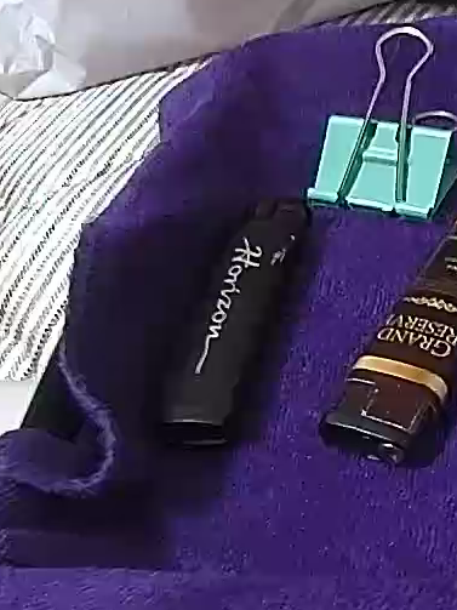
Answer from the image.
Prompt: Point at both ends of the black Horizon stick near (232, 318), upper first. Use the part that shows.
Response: (289, 195) and (184, 445)

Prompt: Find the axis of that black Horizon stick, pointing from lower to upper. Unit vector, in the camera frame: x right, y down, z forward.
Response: (0.30, -0.69, 0.65)

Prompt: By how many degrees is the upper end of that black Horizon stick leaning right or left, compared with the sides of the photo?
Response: Right by 23°.

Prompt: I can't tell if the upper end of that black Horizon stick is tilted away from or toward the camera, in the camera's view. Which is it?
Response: Away.

